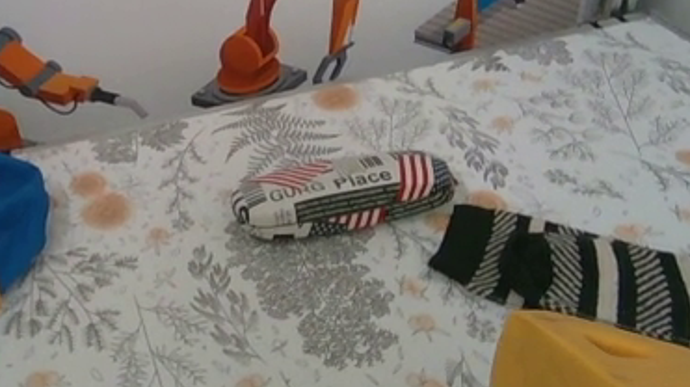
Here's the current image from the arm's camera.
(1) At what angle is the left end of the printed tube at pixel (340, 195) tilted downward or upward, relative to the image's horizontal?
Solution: down by 10°
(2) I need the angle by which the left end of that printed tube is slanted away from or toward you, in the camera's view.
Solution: toward by 12°
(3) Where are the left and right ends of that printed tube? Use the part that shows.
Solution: (233, 213) and (454, 176)
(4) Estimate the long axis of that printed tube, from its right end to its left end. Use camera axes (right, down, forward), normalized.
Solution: x=-0.96, y=0.18, z=-0.22
